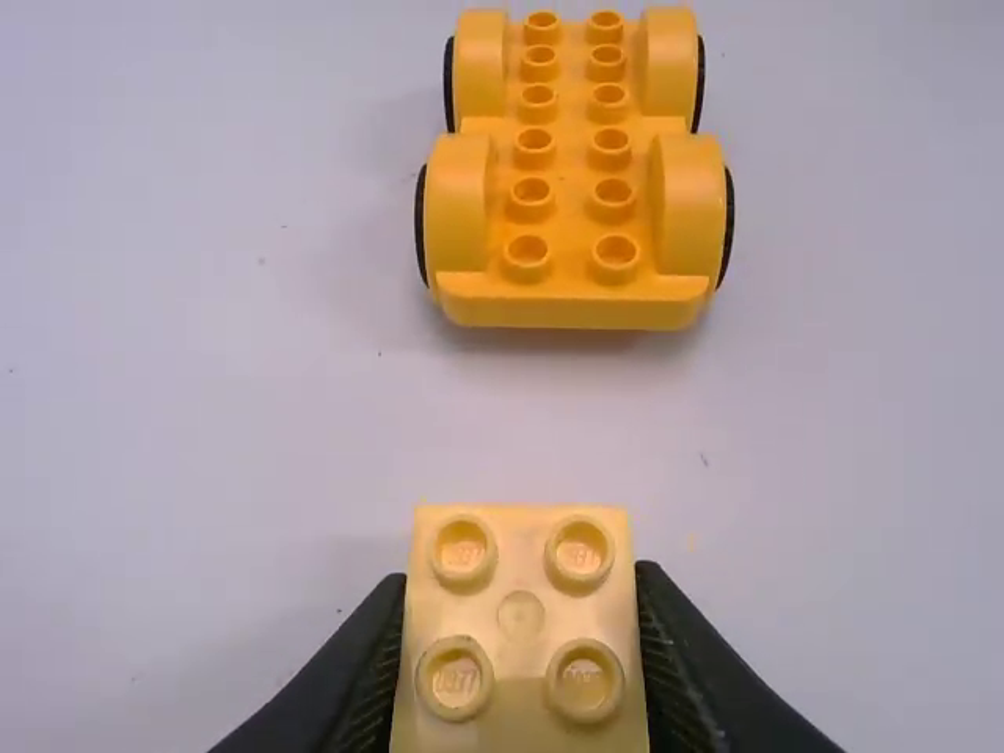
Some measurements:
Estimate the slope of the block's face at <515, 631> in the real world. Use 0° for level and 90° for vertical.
0 degrees
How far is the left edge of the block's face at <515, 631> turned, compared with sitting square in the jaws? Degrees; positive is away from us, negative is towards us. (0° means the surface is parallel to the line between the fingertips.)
2
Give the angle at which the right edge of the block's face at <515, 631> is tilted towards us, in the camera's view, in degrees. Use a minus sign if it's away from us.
2
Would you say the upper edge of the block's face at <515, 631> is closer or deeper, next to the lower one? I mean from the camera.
deeper
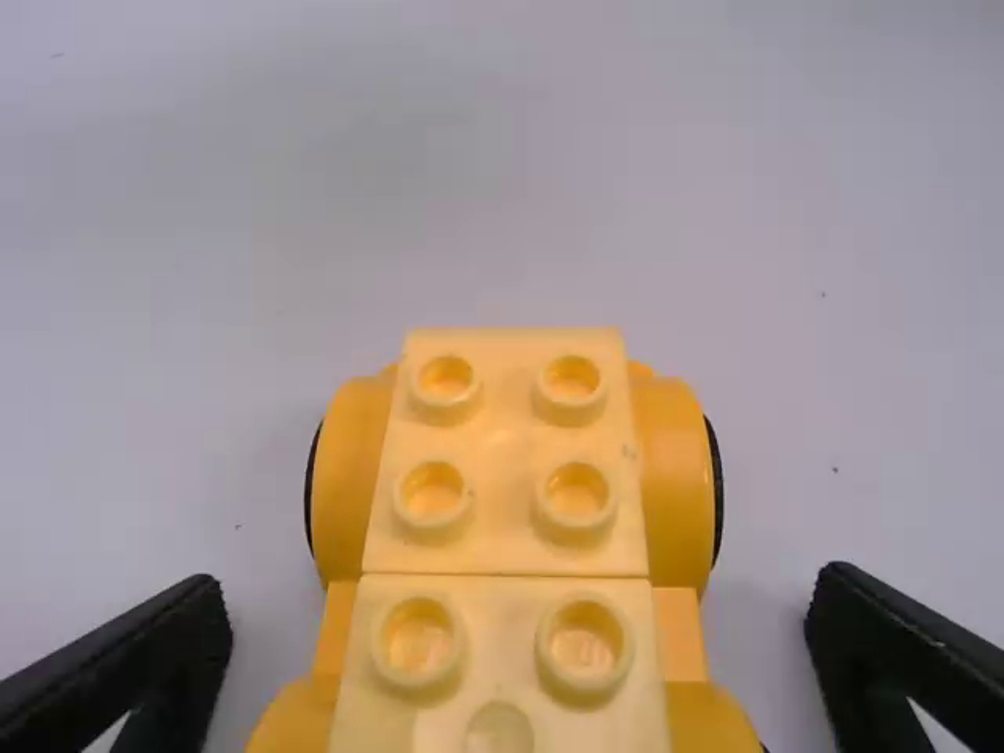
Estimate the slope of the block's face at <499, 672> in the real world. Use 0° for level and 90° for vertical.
4 degrees
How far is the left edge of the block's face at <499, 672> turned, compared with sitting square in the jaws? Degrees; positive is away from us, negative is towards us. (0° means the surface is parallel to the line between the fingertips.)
2
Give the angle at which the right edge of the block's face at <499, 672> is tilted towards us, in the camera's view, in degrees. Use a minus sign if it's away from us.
4
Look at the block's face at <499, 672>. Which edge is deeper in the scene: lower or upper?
the upper edge
